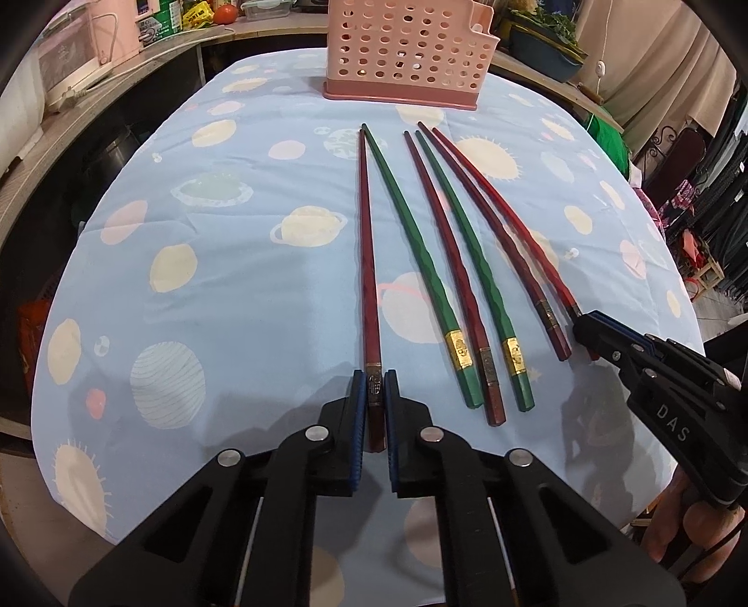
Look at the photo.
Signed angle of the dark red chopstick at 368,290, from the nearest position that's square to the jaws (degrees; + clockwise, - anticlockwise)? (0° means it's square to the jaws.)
-4
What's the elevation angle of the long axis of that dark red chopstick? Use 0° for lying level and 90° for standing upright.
0°
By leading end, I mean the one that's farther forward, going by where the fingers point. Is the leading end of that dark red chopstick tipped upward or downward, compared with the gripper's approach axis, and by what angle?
48° upward
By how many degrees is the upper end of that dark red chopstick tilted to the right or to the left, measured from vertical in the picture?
3° to the left
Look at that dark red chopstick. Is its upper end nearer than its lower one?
nope
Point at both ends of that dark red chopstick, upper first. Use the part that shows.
361,129 and 377,452
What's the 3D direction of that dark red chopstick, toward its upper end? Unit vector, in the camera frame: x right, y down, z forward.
(-0.05, -0.90, 0.44)
